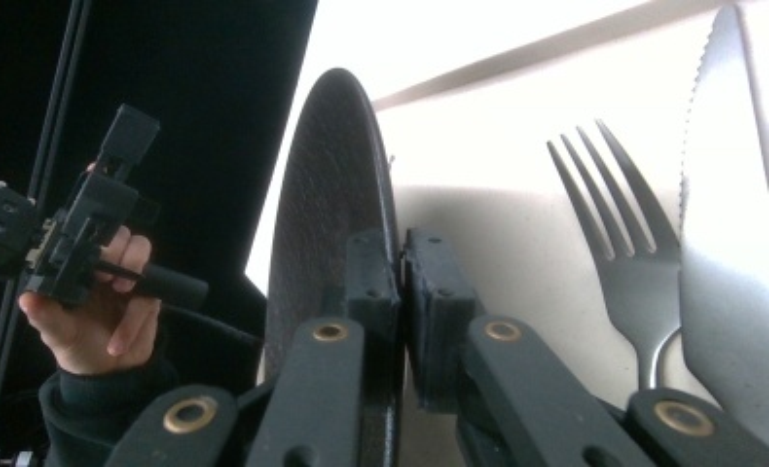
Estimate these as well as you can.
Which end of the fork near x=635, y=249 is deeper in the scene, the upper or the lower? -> the upper end
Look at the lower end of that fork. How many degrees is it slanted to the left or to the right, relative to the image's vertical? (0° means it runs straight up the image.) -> 8 degrees to the right
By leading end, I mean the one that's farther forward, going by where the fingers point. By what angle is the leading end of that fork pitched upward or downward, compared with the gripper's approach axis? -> 54 degrees upward
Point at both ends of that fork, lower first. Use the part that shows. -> x=653, y=389 and x=617, y=116
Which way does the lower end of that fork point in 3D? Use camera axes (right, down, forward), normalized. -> (-0.05, 0.95, -0.31)
